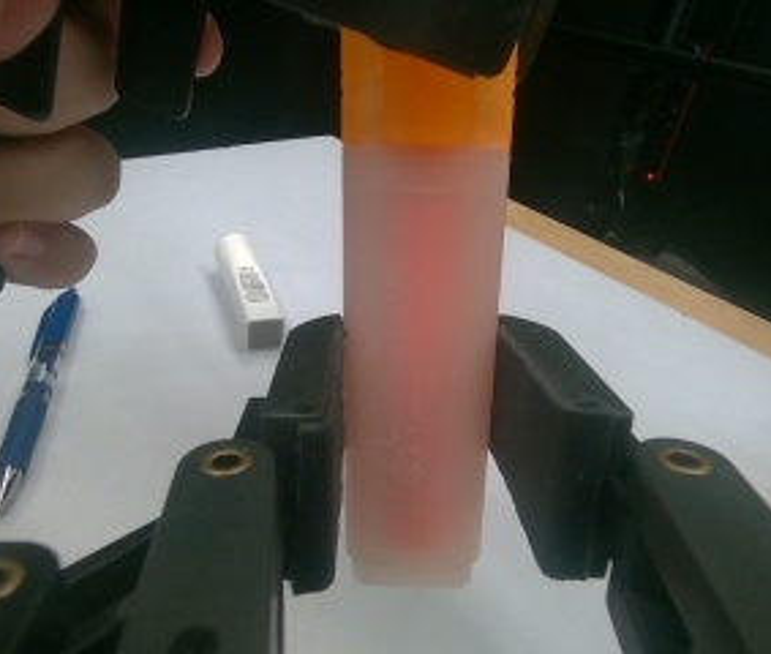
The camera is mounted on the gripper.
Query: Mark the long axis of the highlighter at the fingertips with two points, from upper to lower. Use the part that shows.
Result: <435, 28> and <408, 585>
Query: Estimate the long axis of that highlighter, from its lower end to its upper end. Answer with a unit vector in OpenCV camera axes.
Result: [0.04, -0.99, -0.10]
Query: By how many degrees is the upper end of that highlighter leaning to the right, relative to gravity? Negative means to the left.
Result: -10
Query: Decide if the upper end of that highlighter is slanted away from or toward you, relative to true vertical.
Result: away
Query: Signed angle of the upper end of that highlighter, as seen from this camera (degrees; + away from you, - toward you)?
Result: -5
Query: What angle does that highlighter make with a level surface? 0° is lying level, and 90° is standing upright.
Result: 61 degrees
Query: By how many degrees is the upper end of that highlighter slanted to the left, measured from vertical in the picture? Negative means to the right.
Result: -3
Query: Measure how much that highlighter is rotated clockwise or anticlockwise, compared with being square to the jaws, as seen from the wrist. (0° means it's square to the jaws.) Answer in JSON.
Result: {"direction": "clockwise", "degrees": 2}
